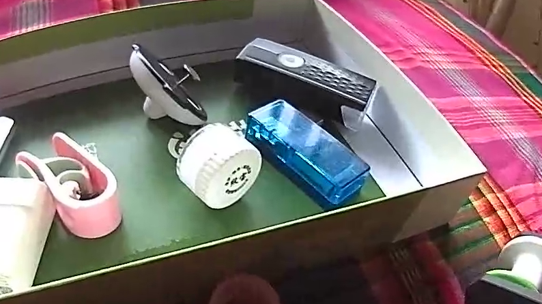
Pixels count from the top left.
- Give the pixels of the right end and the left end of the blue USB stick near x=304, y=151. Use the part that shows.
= x=354, y=196 and x=254, y=107
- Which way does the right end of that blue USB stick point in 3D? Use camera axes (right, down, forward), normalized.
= [0.66, 0.61, -0.43]
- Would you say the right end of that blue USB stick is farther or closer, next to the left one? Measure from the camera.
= Closer
